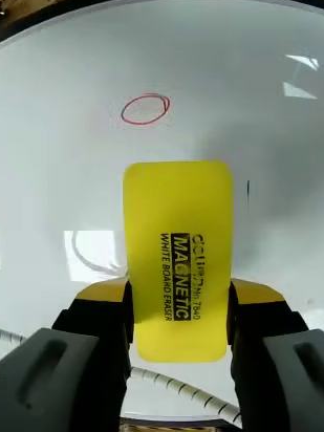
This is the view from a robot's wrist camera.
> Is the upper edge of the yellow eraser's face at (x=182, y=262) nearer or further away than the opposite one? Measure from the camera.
Nearer
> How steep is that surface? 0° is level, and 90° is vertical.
2 degrees
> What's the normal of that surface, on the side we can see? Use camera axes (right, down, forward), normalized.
[-0.09, 0.11, -0.99]
